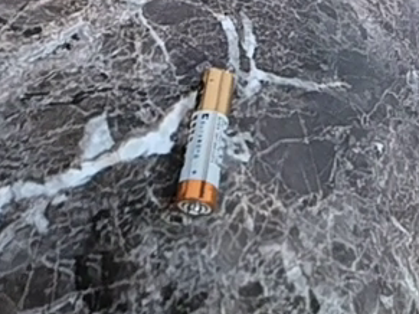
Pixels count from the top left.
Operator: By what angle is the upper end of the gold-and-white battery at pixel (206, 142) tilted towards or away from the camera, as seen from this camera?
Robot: away by 34°
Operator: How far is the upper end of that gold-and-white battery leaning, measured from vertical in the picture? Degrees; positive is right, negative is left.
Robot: 10
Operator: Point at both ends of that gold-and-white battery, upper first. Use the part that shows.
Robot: (220, 68) and (194, 215)
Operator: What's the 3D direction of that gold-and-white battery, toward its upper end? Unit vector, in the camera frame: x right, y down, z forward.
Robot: (0.14, -0.85, 0.52)
